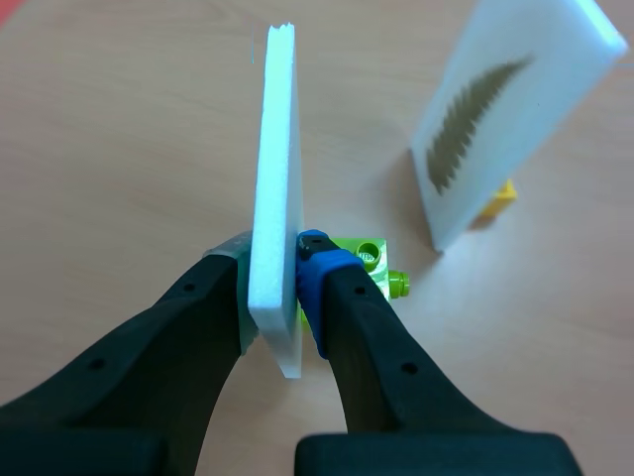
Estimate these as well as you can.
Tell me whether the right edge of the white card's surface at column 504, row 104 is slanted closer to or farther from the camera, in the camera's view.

Closer to the camera.

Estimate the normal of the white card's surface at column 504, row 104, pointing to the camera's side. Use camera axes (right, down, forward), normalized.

(-0.99, 0.05, -0.15)

